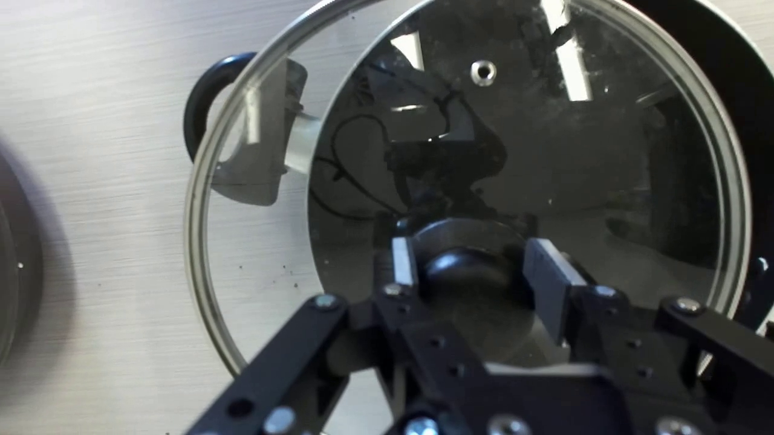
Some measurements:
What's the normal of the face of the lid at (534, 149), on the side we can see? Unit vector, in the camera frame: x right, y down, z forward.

(-0.08, 0.22, -0.97)

